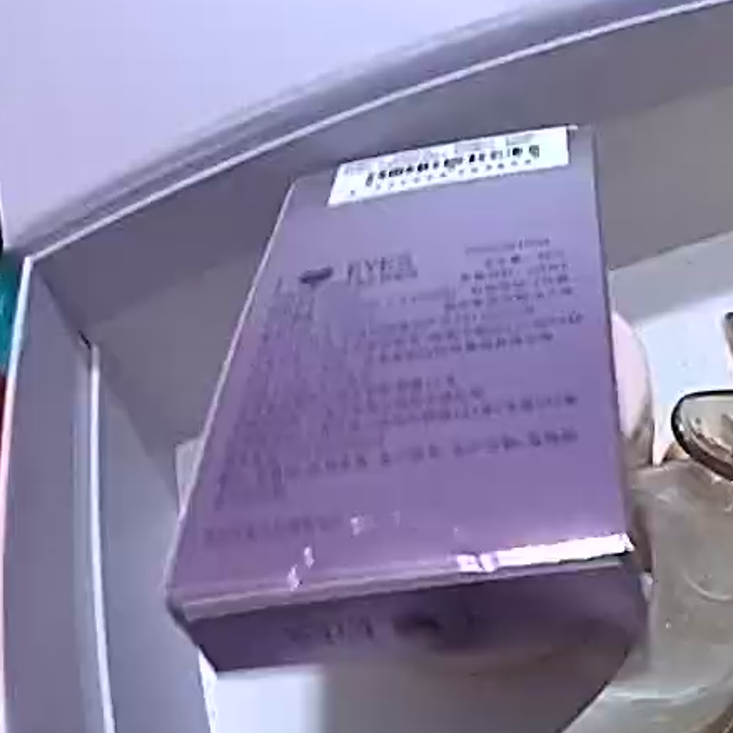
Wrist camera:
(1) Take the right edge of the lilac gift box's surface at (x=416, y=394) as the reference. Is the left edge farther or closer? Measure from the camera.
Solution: farther
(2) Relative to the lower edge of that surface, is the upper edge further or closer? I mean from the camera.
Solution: further
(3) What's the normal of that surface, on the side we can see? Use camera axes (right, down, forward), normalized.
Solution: x=-0.26, y=-0.75, z=-0.61
